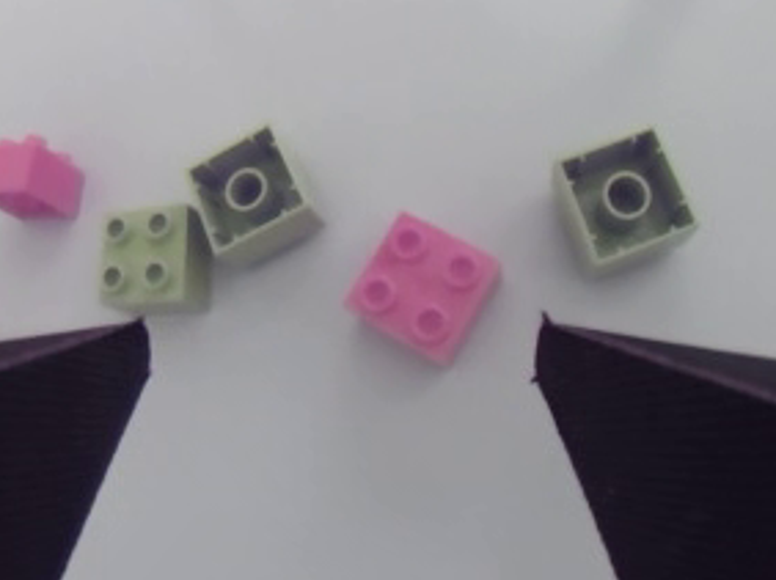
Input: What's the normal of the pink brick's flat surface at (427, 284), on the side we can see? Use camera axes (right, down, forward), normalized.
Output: x=-0.16, y=-0.22, z=-0.96
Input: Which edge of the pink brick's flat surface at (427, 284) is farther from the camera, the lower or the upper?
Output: the upper edge
